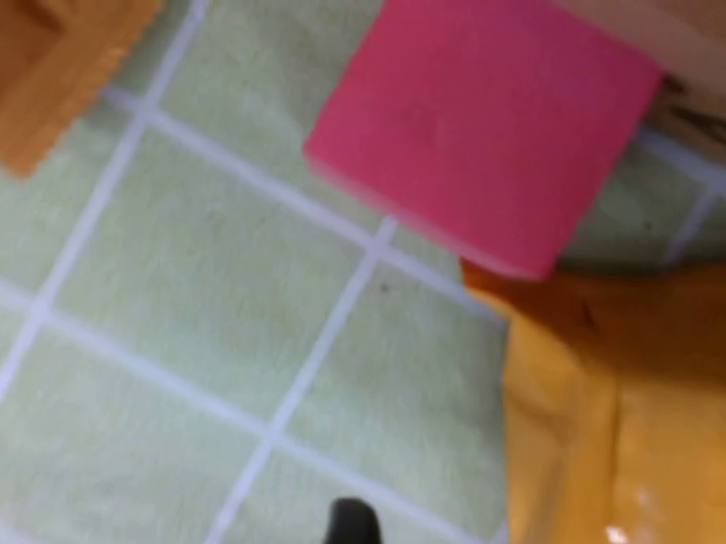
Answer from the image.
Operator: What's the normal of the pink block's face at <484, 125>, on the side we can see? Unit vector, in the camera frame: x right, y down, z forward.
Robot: x=0.05, y=0.04, z=-1.00
